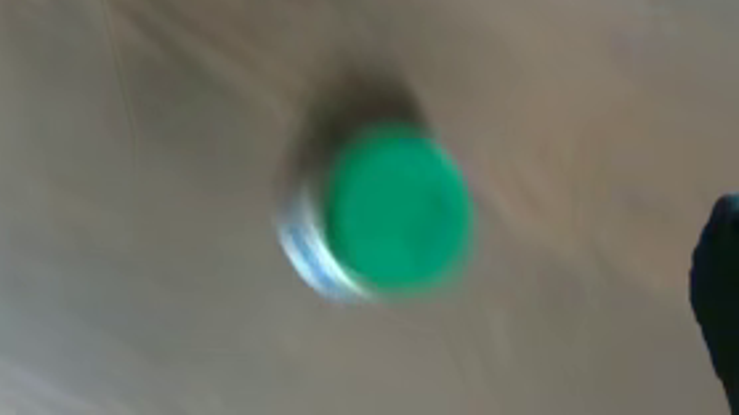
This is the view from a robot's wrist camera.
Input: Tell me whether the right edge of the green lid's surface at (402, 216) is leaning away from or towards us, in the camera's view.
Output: Away from us.
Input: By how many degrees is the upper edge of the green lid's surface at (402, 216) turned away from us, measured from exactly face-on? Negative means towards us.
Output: 4
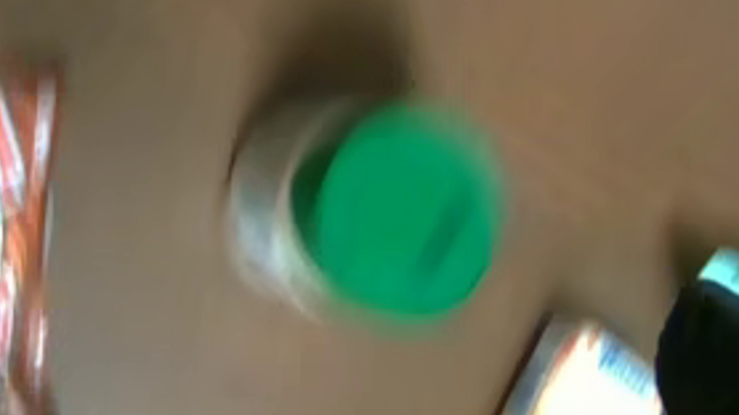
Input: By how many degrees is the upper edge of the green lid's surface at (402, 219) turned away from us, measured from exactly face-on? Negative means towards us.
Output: -5
